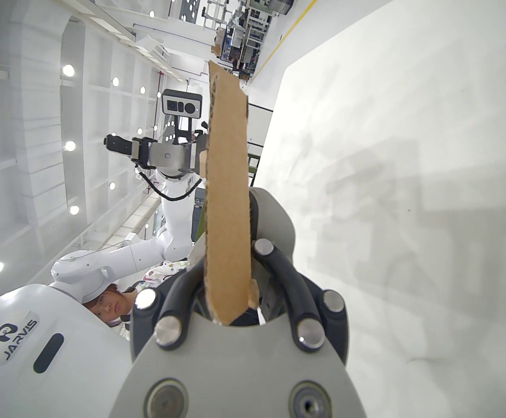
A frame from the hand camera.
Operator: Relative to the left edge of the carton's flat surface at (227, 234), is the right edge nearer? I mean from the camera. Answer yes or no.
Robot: No
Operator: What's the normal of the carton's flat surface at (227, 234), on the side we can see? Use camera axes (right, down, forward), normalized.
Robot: (0.51, -0.14, -0.85)
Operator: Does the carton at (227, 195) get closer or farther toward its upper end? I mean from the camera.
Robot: Farther
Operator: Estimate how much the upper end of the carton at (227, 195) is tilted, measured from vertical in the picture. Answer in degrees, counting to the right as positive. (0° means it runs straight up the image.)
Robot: -1
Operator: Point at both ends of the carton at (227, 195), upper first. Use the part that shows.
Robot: (225, 62) and (230, 325)
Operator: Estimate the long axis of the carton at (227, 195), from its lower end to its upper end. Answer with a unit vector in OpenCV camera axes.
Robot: (-0.04, -0.99, 0.16)
